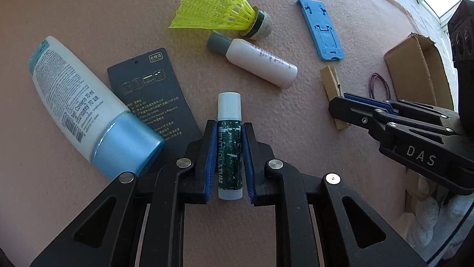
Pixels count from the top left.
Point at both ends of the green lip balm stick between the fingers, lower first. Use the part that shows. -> [229, 200] and [229, 92]
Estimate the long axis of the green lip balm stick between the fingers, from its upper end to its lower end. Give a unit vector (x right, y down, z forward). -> (0.01, 1.00, -0.05)
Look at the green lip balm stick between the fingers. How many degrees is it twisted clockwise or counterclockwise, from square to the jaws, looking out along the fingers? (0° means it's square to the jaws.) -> 0°
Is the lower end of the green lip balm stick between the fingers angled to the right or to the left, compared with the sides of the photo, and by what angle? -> 0°
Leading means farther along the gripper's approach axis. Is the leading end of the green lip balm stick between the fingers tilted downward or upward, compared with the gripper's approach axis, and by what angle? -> 55° upward
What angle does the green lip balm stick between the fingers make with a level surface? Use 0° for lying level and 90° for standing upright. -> 2°
